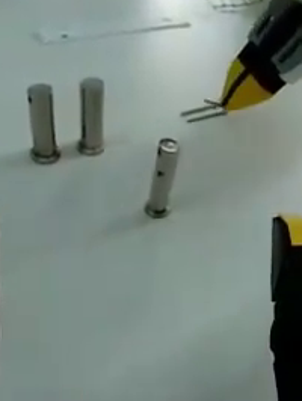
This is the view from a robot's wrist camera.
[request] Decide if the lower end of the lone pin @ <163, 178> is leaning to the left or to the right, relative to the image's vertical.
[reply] To the left
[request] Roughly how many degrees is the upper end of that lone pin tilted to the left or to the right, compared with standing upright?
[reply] 0 degrees
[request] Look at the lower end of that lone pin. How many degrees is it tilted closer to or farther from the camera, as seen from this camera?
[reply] 44 degrees farther from the camera
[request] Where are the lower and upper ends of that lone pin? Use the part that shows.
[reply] <154, 218> and <171, 138>
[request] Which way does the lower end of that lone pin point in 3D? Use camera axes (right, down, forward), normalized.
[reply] [-0.13, 0.67, 0.73]
